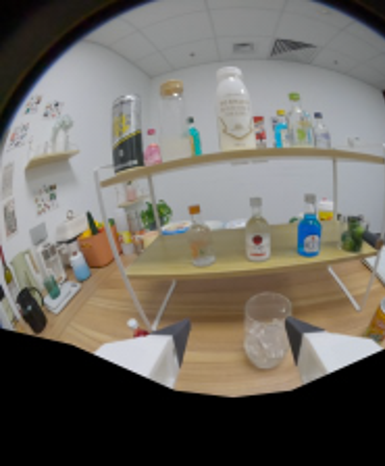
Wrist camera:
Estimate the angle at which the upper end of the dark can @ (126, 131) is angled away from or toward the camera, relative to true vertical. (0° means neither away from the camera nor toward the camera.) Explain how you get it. Ends: upper (127, 95); lower (129, 168)
Axis, lower to upper (right, down, forward): [-0.17, -0.94, -0.31]
Up: [-0.18, -0.93, -0.32]
Result: 0 degrees.
